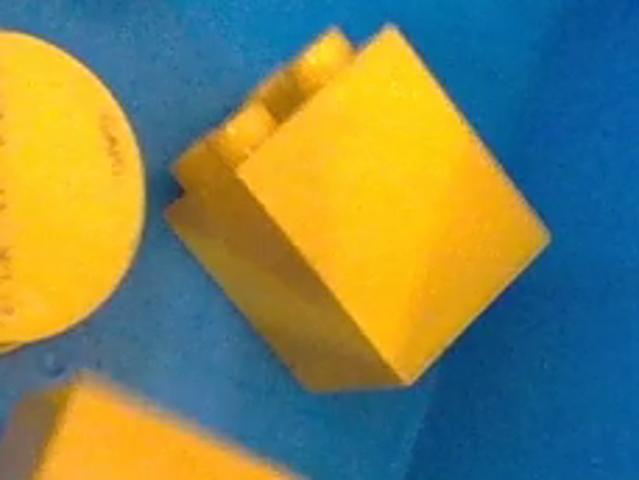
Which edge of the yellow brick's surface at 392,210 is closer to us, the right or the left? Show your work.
Normal (right, down, forward): x=0.40, y=-0.14, z=-0.91
Result: Left
